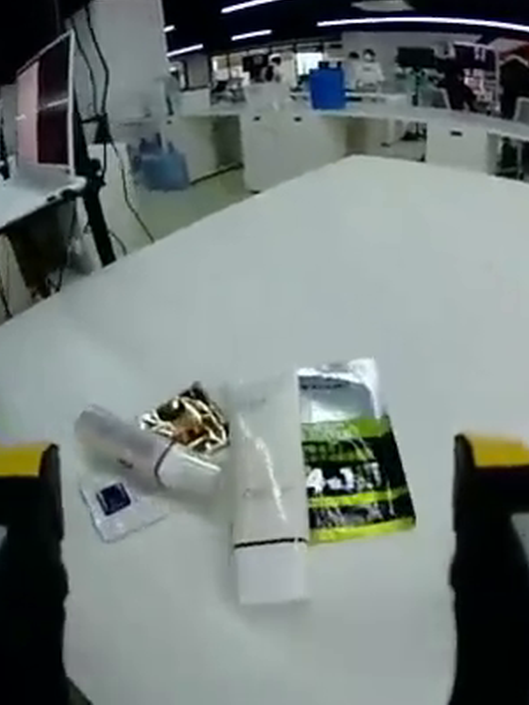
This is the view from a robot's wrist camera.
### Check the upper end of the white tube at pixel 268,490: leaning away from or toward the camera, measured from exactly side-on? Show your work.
Ends: upper 262,375; lower 274,602
Axis, lower to upper (right, down, forward): (-0.04, -0.64, 0.77)
Result: Away.

